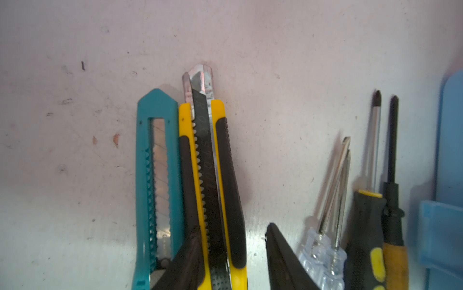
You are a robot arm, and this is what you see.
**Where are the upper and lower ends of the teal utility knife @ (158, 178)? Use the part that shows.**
(160, 89) and (157, 287)

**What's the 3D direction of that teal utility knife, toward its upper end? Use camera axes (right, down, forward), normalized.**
(0.03, -1.00, -0.04)

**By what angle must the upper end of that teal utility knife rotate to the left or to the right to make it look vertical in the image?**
Turn it left by 1 deg.

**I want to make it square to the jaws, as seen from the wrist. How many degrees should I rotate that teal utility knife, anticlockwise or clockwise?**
Turn it anticlockwise by 2 deg.

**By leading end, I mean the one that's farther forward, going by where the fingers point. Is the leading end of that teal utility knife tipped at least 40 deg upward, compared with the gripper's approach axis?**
Yes.

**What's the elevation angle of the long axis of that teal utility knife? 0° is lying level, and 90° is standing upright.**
1 deg.

